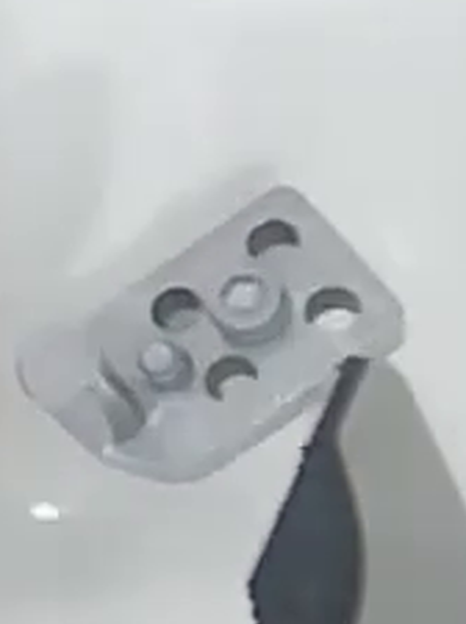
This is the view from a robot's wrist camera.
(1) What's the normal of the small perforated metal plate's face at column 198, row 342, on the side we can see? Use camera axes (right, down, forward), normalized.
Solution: (0.25, 0.26, -0.93)
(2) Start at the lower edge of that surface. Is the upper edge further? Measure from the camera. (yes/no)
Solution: no
